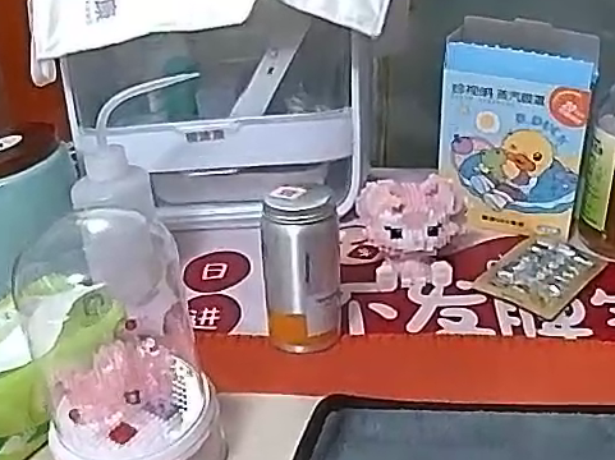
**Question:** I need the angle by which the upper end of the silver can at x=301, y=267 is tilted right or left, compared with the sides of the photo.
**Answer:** 5 degrees left

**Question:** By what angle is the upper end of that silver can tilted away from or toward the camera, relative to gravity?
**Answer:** 7 degrees away

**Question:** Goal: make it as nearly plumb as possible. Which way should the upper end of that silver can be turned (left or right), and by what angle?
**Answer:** turn it 1 degree right

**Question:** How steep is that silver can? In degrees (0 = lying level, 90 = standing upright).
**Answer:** 83 degrees

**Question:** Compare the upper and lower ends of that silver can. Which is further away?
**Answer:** lower

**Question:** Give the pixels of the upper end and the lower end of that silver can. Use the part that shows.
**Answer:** x=295, y=183 and x=308, y=352

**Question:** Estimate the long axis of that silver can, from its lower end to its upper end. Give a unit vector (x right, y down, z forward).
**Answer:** [-0.07, -0.92, -0.38]

